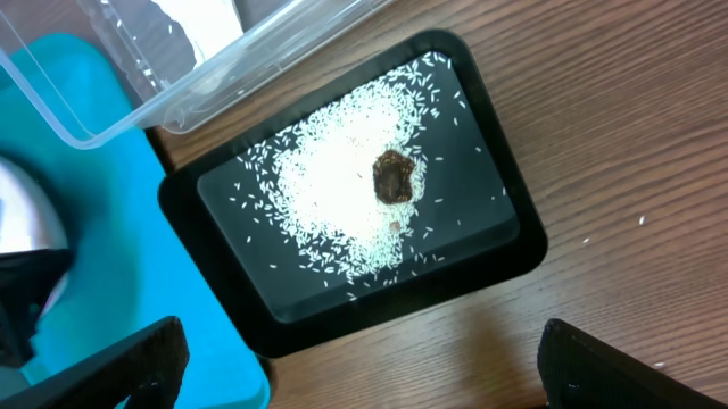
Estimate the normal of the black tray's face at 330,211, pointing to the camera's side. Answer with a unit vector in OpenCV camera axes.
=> x=-0.16, y=0.28, z=-0.95
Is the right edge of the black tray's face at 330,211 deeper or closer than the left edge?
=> Closer.
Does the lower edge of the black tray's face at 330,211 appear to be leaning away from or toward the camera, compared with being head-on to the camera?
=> Away from the camera.
